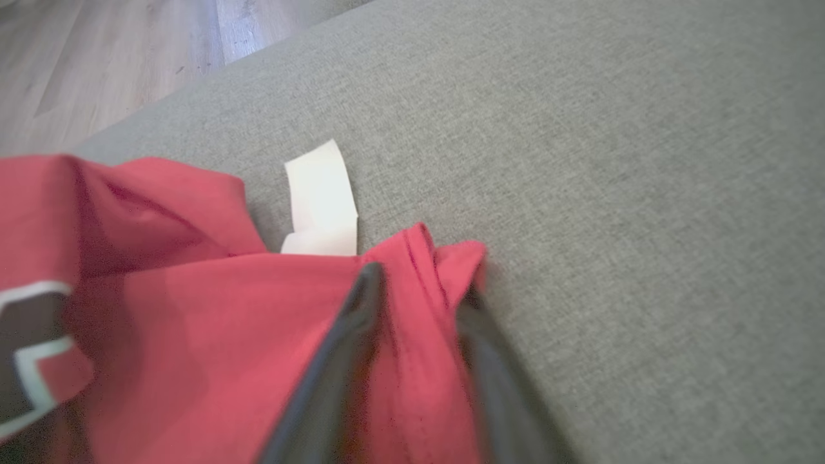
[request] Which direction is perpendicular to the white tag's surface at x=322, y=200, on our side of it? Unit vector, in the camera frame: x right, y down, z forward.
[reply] (-0.21, -0.52, -0.83)
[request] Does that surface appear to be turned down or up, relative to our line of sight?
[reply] Up.
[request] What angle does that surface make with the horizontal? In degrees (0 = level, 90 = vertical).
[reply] 4°.
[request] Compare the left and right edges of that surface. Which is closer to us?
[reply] Right.
